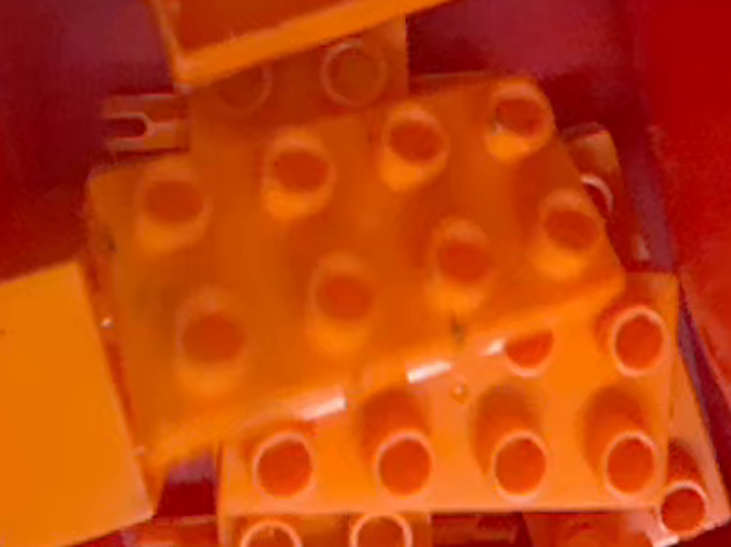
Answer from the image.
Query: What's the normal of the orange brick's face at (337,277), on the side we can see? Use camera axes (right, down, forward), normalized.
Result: x=0.04, y=0.04, z=-1.00
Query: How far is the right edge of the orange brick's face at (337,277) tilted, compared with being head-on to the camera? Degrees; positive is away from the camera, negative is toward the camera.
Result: 1
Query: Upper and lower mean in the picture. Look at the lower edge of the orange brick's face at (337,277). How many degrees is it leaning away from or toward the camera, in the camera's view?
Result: Away by 2 degrees.
